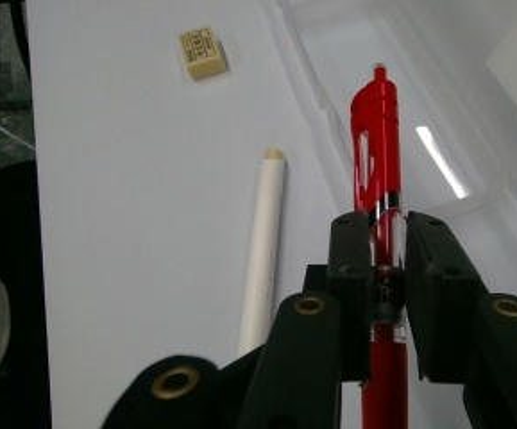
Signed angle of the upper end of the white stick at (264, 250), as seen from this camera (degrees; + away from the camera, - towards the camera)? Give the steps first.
Ends: upper (275, 148); lower (252, 357)
Axis, lower to upper (right, down, forward): [0.11, -0.90, 0.43]
Result: 22

